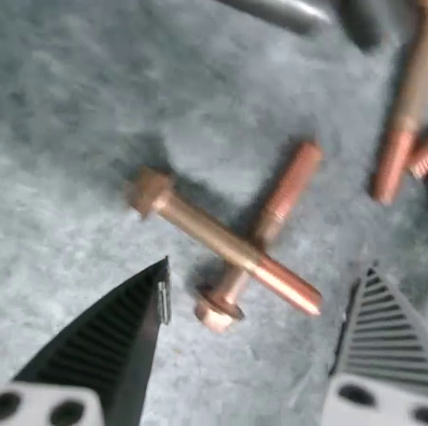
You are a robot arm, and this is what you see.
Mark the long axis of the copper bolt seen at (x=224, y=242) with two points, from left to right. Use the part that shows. (x=134, y=180) and (x=321, y=309)
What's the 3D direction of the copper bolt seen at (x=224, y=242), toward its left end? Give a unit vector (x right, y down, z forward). x=-0.79, y=-0.55, z=-0.27
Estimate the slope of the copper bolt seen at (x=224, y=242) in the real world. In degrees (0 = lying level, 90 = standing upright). 5°
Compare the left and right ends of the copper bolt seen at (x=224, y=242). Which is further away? the right end
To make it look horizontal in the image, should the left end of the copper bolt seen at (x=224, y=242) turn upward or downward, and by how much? turn it 34° downward
